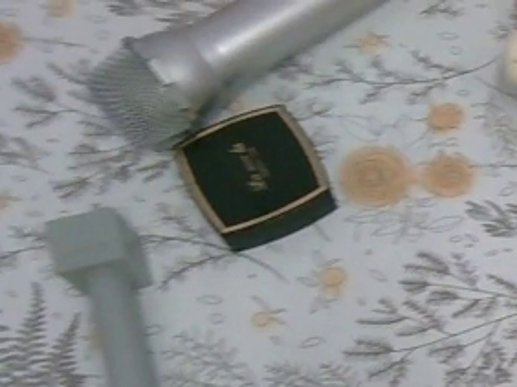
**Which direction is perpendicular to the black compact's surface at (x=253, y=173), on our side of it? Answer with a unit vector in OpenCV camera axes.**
(-0.27, -0.52, -0.81)

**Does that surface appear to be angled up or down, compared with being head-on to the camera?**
Up

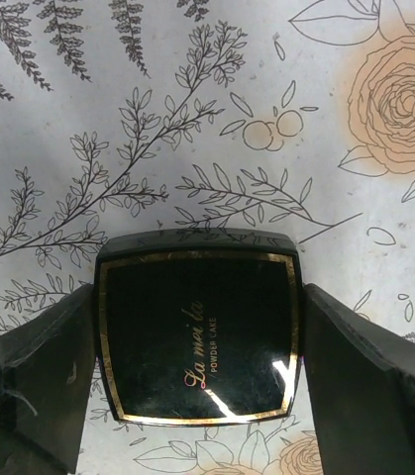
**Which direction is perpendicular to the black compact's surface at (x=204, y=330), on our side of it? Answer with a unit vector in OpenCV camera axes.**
(0.00, 0.20, -0.98)

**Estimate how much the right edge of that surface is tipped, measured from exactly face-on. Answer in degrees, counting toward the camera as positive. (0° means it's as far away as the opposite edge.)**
0

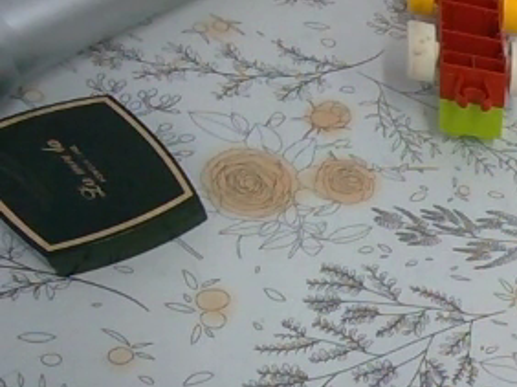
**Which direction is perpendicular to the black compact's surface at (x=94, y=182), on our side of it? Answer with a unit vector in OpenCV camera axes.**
(-0.10, -0.56, -0.82)

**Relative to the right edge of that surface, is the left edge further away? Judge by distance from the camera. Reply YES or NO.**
YES

